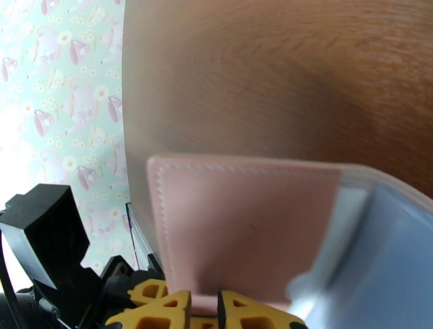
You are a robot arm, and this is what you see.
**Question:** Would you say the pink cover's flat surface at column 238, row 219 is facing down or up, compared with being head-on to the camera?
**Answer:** down

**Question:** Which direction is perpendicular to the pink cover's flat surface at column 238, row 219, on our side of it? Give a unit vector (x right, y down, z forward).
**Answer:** x=-0.09, y=0.34, z=-0.94

